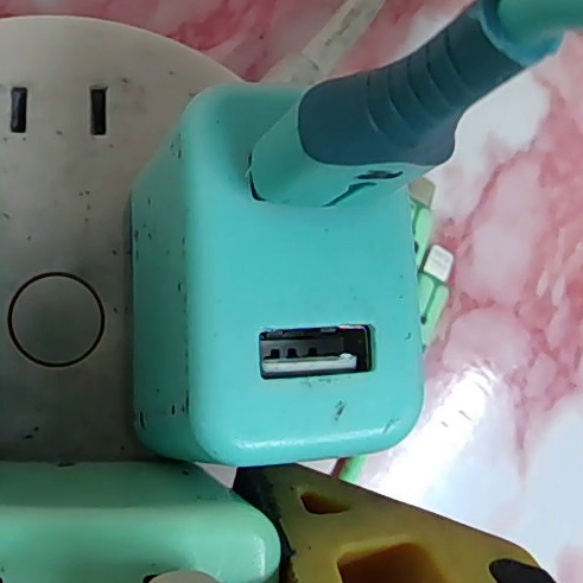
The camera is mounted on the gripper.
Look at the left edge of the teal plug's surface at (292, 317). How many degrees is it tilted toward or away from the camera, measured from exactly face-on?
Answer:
19 degrees toward
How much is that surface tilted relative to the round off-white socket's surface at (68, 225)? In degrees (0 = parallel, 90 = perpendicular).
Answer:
3 degrees
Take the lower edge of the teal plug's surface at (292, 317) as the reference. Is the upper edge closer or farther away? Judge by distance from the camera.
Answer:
Farther away
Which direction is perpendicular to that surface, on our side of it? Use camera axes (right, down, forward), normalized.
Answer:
(0.32, -0.18, -0.93)
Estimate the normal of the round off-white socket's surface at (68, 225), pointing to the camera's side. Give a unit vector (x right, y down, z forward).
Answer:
(0.28, -0.15, -0.95)
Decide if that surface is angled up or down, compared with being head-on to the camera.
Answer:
Up
